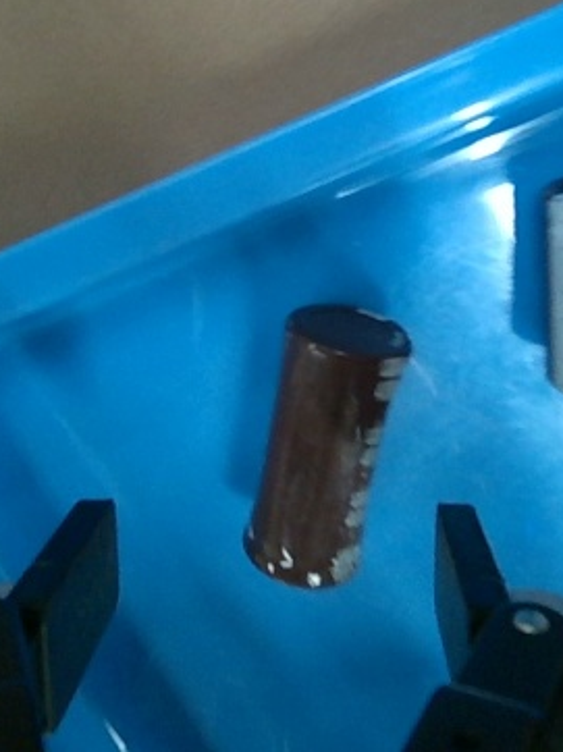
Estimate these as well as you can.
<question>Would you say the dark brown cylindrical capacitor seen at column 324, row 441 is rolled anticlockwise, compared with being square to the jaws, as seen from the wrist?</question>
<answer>no</answer>
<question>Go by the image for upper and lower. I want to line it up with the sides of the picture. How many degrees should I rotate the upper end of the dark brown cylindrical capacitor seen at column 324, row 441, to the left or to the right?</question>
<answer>turn it left by 13°</answer>
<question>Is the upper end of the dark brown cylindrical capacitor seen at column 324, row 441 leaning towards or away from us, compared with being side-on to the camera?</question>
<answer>towards</answer>
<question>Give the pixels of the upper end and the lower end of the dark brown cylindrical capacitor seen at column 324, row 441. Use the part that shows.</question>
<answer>column 355, row 308 and column 290, row 583</answer>
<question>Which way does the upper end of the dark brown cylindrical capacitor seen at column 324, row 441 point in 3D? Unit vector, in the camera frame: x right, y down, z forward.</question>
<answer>x=0.18, y=-0.88, z=-0.44</answer>
